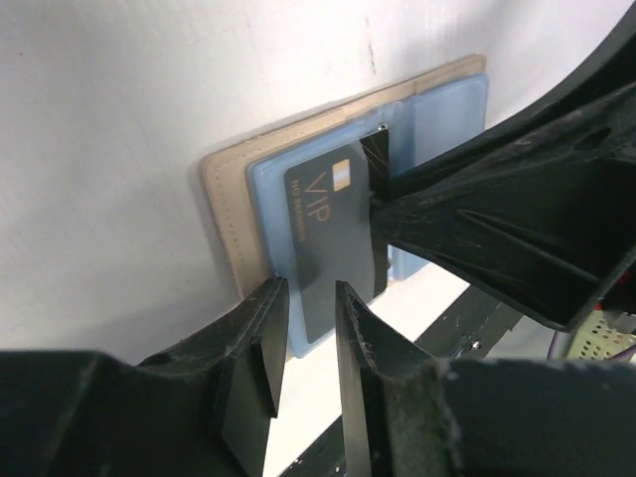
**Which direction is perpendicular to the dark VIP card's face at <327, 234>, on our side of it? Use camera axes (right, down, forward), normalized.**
x=0.65, y=0.37, z=-0.66

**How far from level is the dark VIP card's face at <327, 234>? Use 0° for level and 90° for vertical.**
2°

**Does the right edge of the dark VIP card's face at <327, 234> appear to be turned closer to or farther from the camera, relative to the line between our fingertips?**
farther

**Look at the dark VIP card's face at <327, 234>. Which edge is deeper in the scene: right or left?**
right

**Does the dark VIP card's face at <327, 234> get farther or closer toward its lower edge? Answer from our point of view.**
farther

